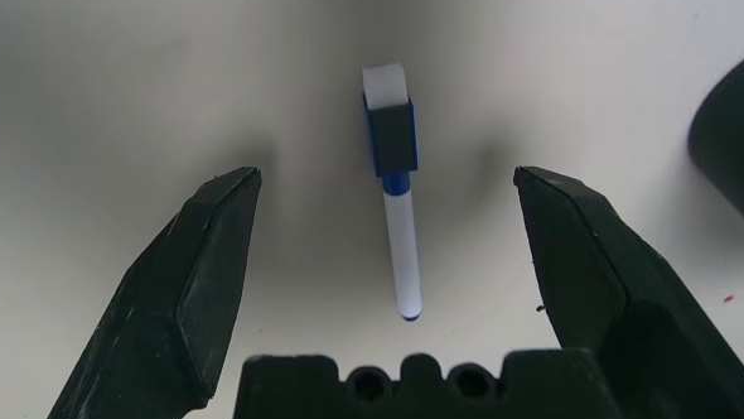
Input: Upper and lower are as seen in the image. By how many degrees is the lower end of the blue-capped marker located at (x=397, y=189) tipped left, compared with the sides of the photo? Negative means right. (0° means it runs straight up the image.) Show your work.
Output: Ends: lower (x=410, y=320); upper (x=384, y=65)
Result: -6
